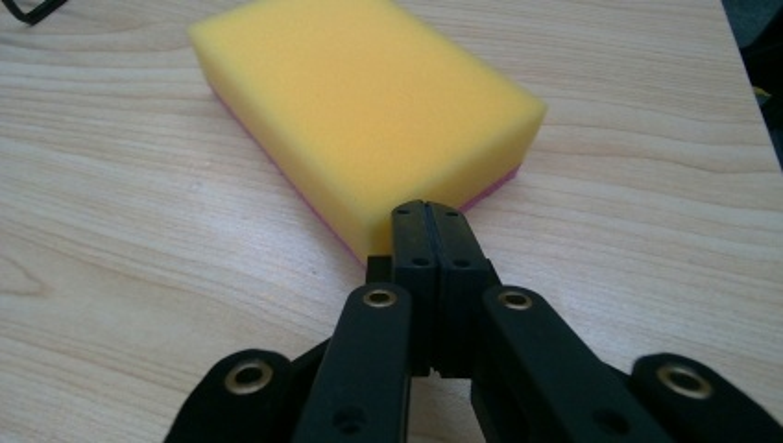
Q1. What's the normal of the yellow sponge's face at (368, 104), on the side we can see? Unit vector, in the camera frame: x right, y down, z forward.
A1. x=0.03, y=-0.50, z=-0.87

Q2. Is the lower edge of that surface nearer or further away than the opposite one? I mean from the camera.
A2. Nearer.

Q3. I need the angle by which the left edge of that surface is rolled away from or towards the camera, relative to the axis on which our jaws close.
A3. Towards the camera by 1°.

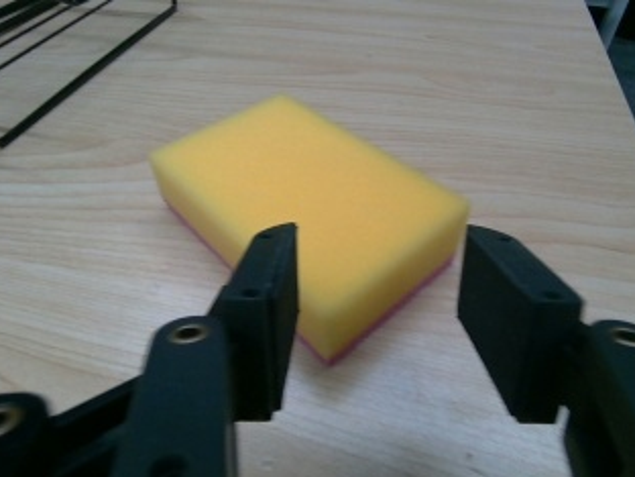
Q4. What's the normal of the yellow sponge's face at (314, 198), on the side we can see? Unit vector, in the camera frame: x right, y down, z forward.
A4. x=-0.05, y=-0.67, z=-0.74

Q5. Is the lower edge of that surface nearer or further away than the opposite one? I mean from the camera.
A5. Nearer.

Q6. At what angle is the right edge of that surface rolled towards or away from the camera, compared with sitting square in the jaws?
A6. Towards the camera by 1°.

